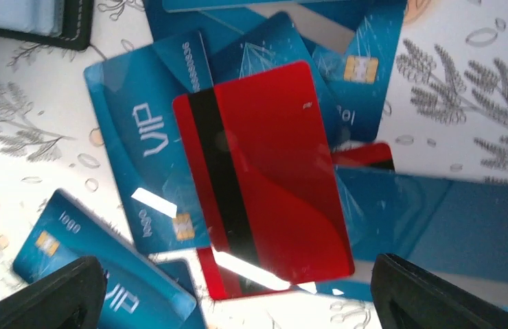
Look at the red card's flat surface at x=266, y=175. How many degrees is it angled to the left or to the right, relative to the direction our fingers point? left by 8°
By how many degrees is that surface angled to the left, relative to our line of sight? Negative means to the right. 3
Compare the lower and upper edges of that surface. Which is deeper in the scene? lower
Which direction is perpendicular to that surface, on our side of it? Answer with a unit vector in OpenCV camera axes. x=-0.10, y=0.13, z=-0.99
